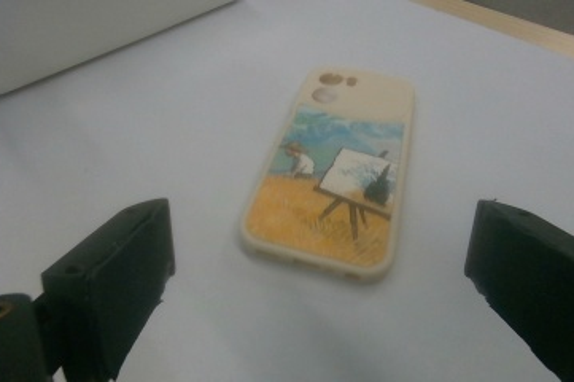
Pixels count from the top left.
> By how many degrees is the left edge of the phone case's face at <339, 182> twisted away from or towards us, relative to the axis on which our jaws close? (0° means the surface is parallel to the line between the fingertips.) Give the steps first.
Normal (right, down, forward): (-0.01, -0.63, -0.77)
Line between the fingertips: (1.00, 0.01, 0.01)
Result: away by 1 deg
